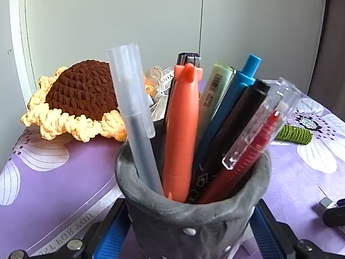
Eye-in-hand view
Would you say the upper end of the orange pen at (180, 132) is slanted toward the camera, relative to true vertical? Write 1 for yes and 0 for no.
0
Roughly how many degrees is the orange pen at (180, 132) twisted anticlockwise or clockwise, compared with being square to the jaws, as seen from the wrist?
6° clockwise.
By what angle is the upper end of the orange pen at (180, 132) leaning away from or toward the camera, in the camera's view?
21° toward.
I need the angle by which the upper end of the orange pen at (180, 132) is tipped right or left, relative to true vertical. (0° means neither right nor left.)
4° right.
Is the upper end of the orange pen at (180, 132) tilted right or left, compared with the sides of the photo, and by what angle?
6° right.
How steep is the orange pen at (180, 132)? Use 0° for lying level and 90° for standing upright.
76°.
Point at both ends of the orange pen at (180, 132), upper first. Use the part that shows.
(187, 63) and (174, 201)
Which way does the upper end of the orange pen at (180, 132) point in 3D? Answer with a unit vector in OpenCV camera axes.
(0.08, -0.95, -0.31)
